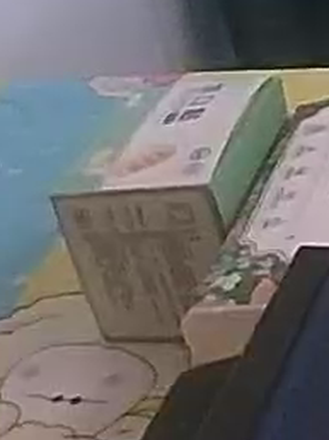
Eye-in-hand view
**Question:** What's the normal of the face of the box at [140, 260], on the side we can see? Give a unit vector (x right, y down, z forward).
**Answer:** x=-0.32, y=0.53, z=-0.79

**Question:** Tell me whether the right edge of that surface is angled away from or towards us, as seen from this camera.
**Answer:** Towards us.

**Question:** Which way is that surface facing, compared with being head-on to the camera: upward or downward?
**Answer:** Downward.

